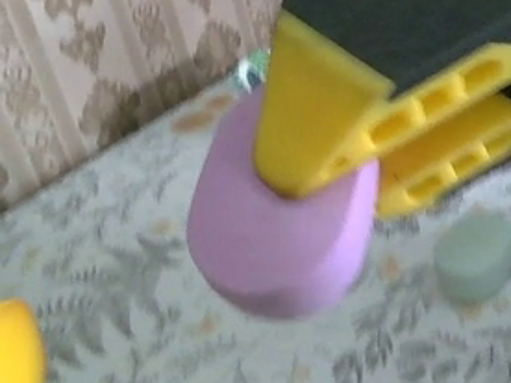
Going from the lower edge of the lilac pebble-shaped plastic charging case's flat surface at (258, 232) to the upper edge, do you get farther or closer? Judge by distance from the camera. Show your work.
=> Normal (right, down, forward): [-0.35, -0.40, -0.85]
Result: farther
